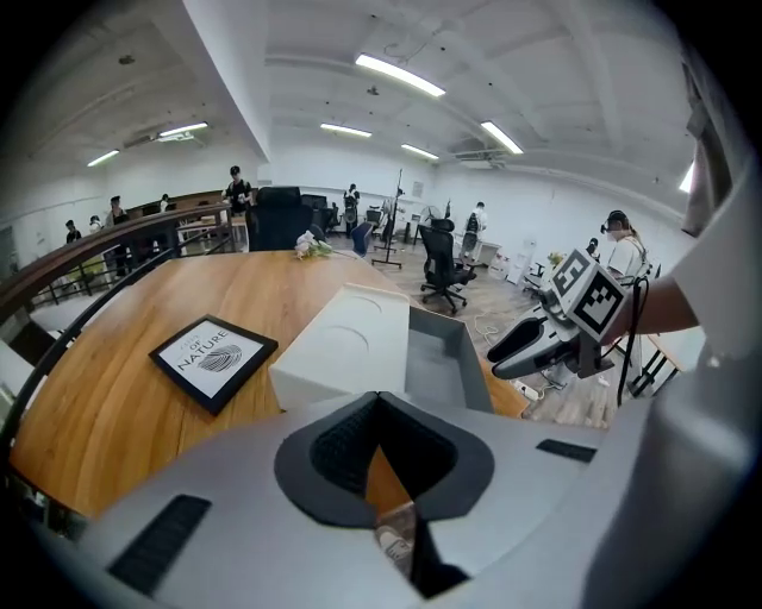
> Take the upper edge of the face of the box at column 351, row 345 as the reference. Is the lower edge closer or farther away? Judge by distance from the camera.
closer
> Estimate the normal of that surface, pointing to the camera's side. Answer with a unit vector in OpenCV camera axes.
x=0.16, y=-0.86, z=-0.48
